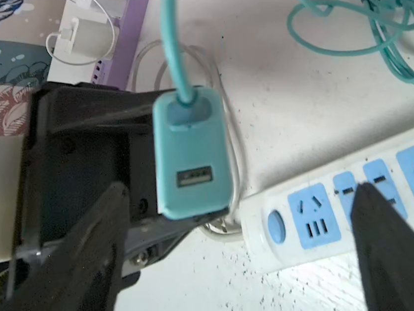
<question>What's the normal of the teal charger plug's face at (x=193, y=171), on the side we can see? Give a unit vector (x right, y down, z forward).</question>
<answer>[0.07, 0.11, -0.99]</answer>
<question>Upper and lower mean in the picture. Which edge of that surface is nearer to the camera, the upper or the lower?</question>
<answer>The upper edge.</answer>
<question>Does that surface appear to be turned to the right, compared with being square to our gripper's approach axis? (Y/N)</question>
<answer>Y</answer>
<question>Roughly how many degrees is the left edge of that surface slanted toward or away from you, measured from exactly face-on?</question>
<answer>2 degrees toward me.</answer>
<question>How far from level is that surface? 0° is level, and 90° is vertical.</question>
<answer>51 degrees.</answer>
